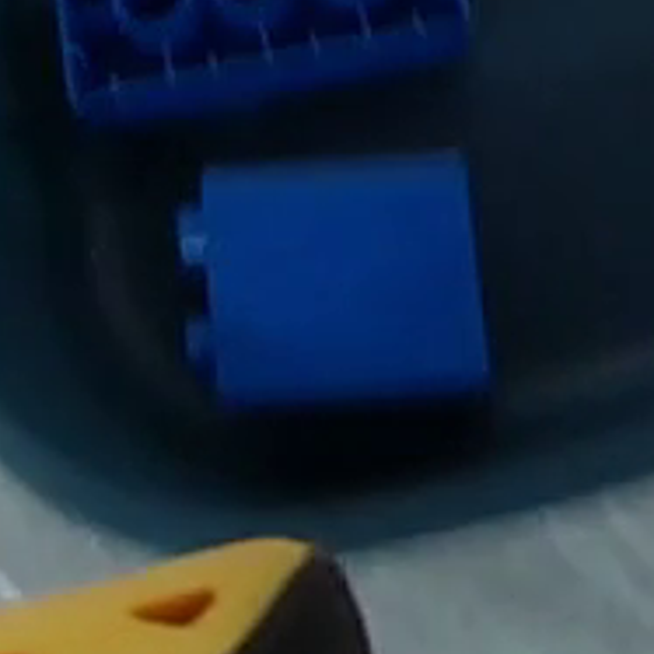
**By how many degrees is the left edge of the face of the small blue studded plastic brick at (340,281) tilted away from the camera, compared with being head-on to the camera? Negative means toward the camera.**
7

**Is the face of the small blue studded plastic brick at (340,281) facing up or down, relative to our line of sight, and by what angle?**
Up by 6 degrees.

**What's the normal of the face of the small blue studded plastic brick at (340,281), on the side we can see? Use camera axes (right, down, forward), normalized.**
x=-0.12, y=-0.08, z=-0.99

